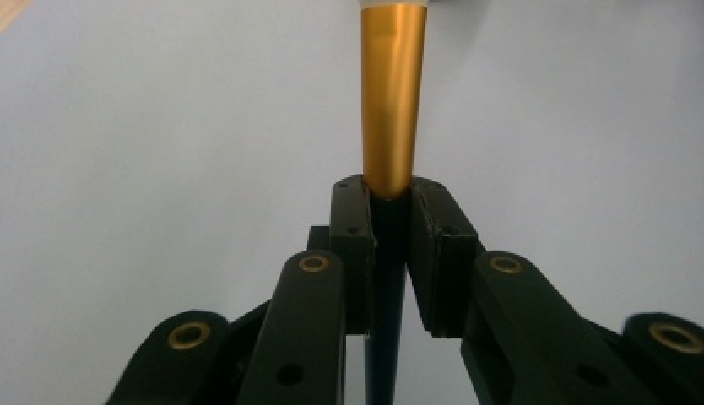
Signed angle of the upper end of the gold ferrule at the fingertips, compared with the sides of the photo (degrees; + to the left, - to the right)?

-3

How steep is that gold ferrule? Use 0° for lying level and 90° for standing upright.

38°.

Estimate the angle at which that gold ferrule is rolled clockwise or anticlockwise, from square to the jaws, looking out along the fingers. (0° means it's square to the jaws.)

0°.

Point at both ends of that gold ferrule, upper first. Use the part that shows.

(395, 4) and (387, 198)

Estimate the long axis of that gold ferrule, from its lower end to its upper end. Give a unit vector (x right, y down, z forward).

[0.01, -0.93, -0.36]

